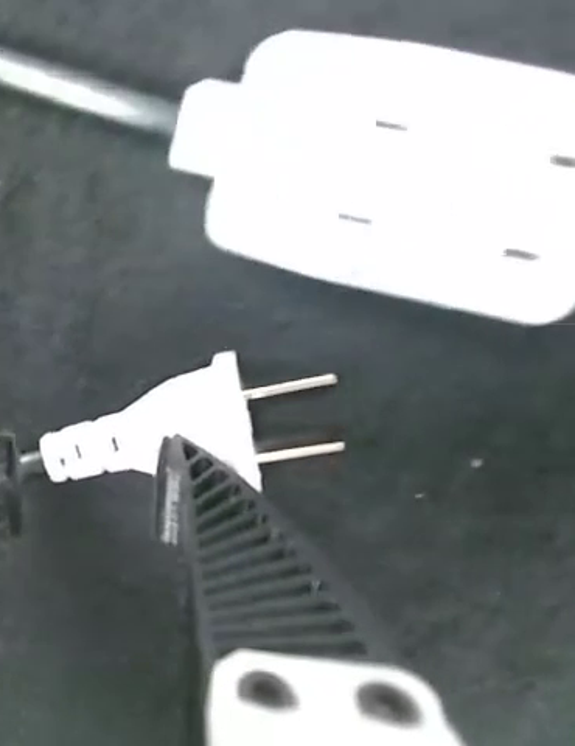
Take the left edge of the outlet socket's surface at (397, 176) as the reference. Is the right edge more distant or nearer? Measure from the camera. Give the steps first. Normal (right, down, forward): (0.15, 0.41, -0.90)
Result: more distant
